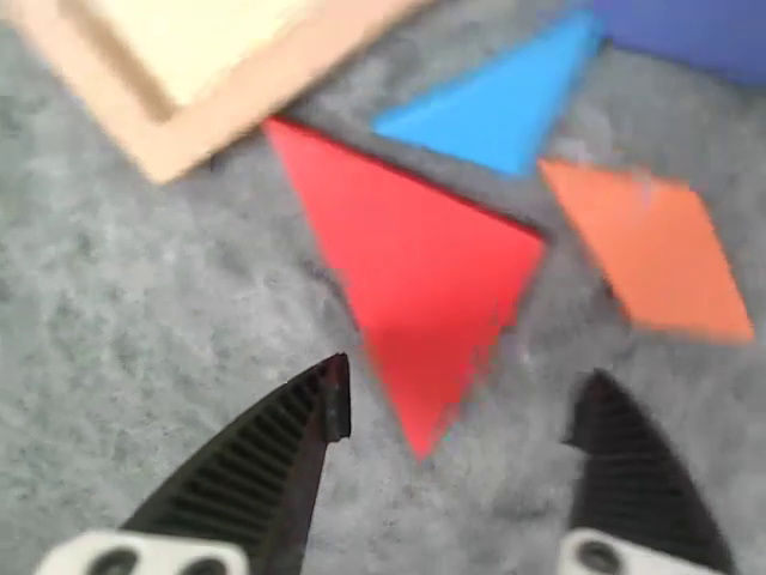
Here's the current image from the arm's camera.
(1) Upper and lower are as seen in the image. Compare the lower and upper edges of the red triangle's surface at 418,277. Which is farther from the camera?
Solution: The lower edge.
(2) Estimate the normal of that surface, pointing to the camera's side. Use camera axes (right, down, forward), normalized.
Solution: [-0.05, 0.38, -0.92]
